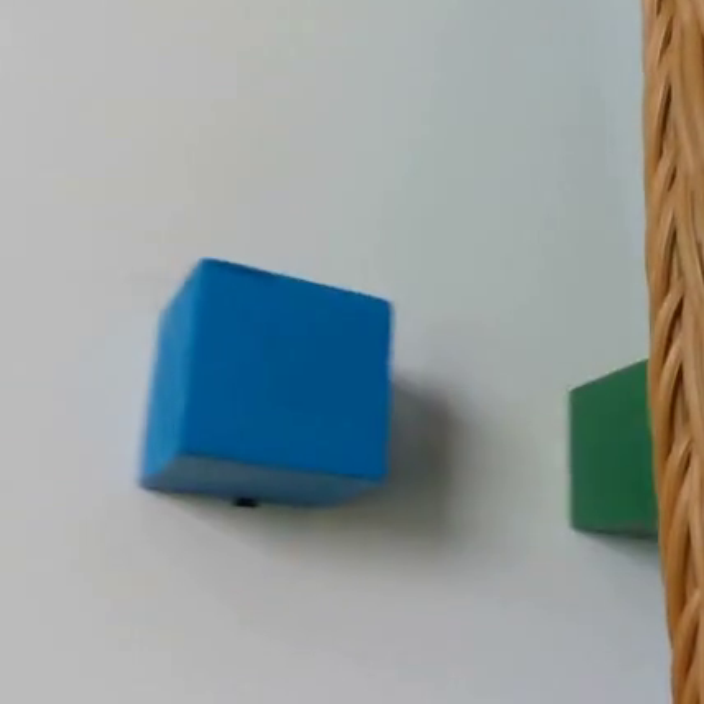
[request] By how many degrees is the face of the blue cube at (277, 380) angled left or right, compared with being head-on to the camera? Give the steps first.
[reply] Normal (right, down, forward): (0.37, -0.28, -0.89)
Result: 18 deg right
